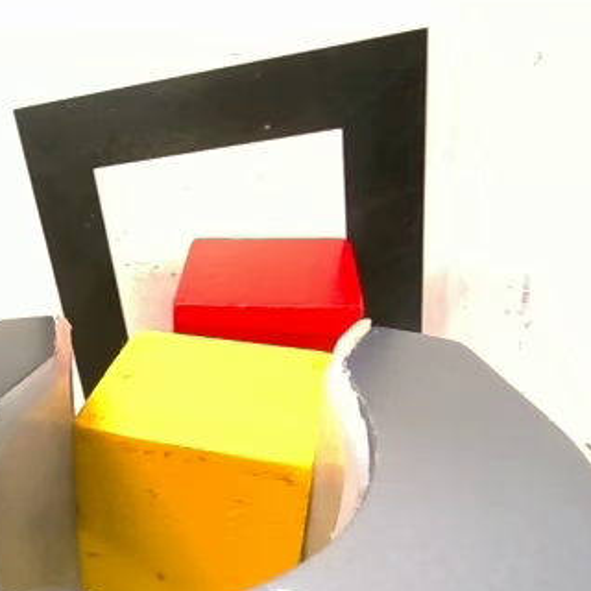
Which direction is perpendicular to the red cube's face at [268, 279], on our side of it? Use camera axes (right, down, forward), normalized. (0.01, -0.91, -0.42)
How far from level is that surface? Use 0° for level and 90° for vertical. 90 deg
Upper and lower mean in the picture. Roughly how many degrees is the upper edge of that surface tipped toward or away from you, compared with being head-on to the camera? 66 deg away from me
